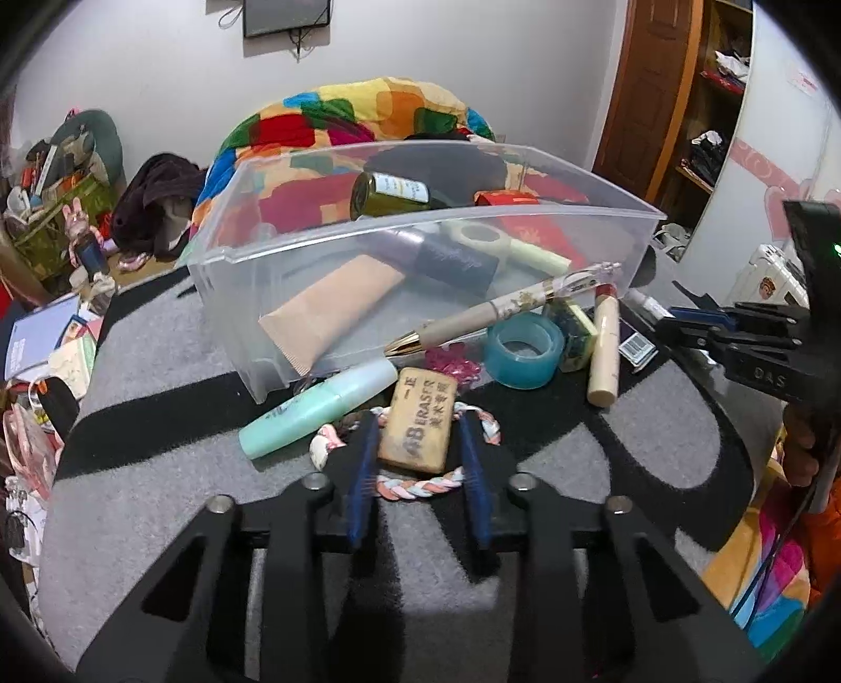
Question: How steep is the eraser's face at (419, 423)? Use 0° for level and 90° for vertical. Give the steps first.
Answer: Normal (right, down, forward): [0.07, -0.59, -0.81]
Up: [0.03, -0.70, -0.71]
Result: 9°

